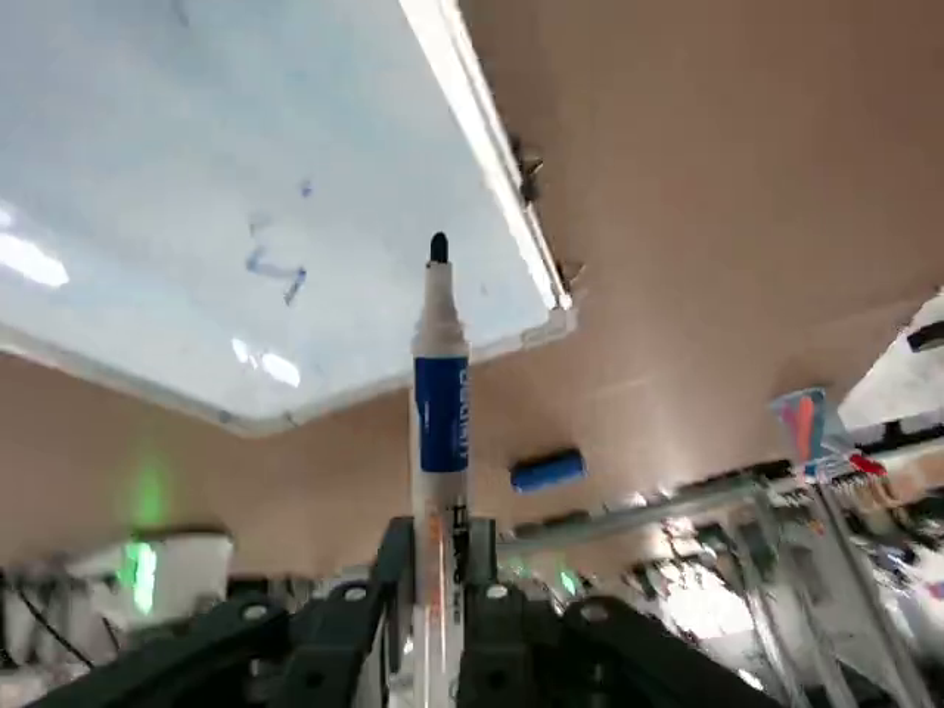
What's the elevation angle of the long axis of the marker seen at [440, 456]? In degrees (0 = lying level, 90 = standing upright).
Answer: 61 deg
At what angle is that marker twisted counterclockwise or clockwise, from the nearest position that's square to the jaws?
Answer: 0 deg
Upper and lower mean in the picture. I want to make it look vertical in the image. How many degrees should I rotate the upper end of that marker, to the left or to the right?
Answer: 0 deg
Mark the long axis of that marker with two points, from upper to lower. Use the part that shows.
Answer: [439, 233] and [443, 707]
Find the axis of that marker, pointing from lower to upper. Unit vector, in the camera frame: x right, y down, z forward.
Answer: x=-0.01, y=-1.00, z=-0.02
